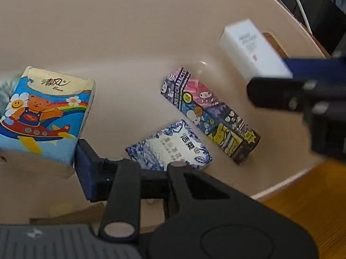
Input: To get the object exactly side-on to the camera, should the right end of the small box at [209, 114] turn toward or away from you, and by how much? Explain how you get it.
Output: Ends: right [250, 152]; left [166, 77]
Axis, left to right (right, down, forward): [0.71, 0.66, -0.24]
Result: turn it away from me by 11 degrees
